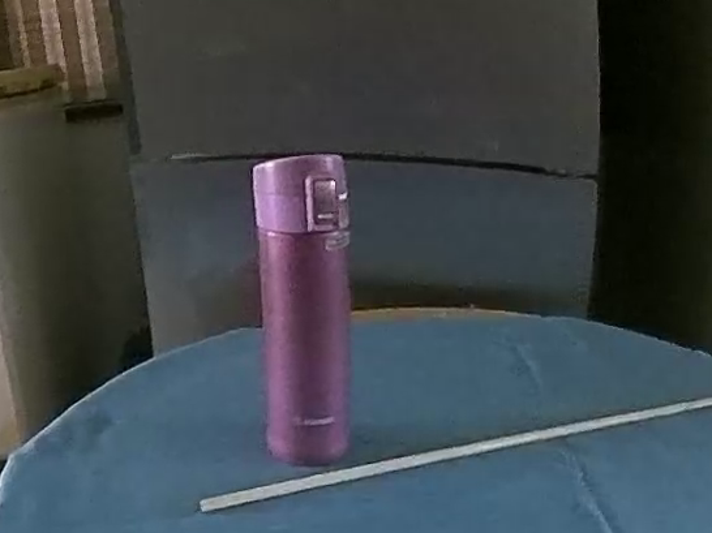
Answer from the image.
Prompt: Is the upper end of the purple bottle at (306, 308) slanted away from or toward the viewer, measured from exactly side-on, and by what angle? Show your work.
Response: Ends: upper (301, 154); lower (305, 464)
Axis, lower to upper (right, down, forward): x=0.03, y=-0.96, z=-0.29
Result: 21° toward the viewer

